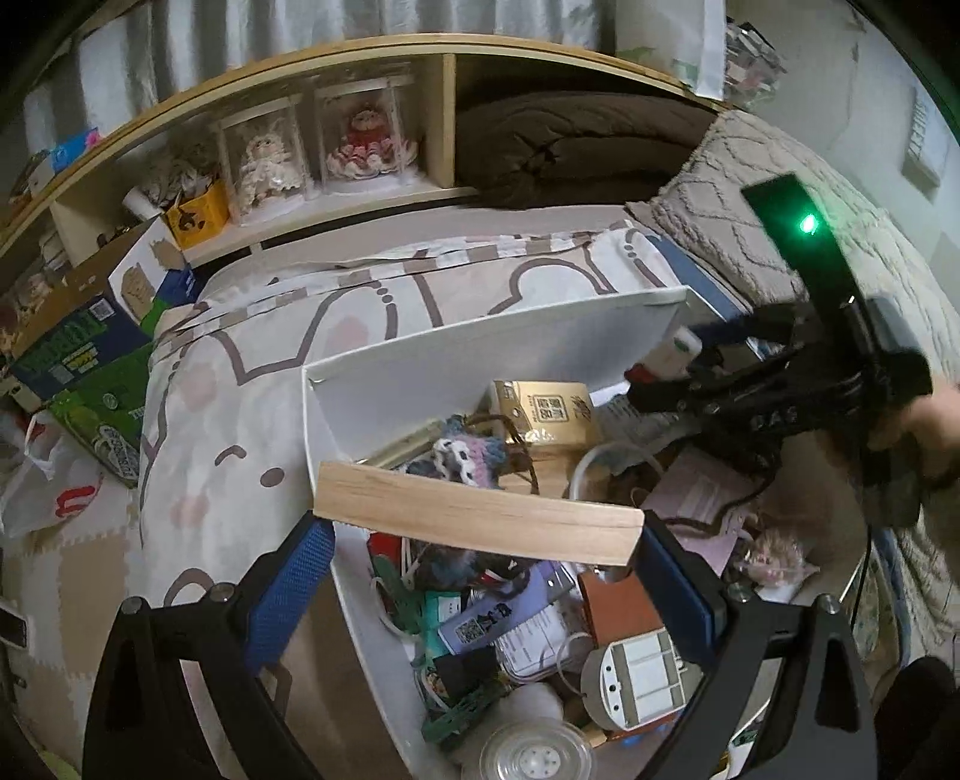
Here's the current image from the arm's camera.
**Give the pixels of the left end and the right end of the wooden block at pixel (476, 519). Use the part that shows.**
(315, 484) and (640, 540)

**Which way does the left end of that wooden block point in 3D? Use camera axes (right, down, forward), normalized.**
(-0.98, -0.17, 0.04)

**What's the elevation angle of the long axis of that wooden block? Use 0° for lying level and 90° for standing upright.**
0 degrees

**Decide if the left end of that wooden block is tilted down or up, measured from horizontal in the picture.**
Up

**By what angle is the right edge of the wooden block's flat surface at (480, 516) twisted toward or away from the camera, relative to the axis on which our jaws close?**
1 degree toward the camera

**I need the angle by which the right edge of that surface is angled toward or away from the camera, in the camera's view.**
0 degrees

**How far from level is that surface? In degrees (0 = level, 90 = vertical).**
22 degrees

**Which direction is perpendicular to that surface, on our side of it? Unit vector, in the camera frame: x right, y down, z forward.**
(0.00, -0.26, -0.97)

